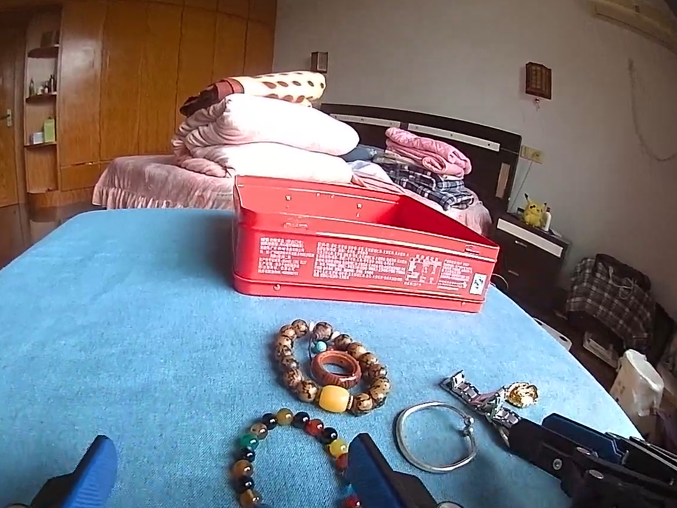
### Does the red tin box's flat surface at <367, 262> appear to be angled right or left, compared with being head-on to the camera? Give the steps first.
Normal (right, down, forward): x=0.27, y=0.31, z=-0.91
Result: right

